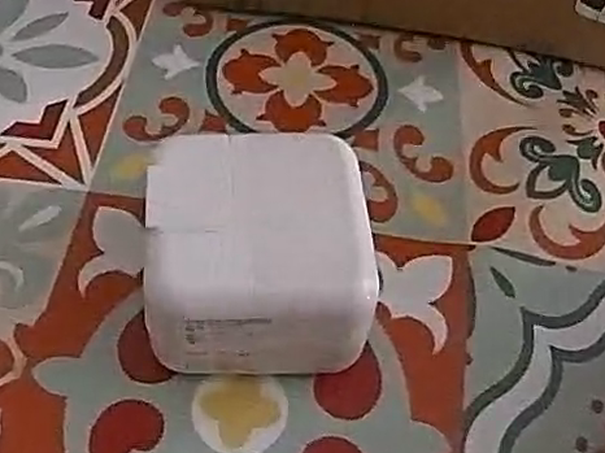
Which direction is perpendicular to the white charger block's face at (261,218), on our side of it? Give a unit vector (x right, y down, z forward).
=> (0.08, -0.59, -0.80)
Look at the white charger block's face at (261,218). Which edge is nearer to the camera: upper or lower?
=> The lower edge
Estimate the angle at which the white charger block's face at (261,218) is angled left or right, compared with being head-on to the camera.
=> 3 deg right
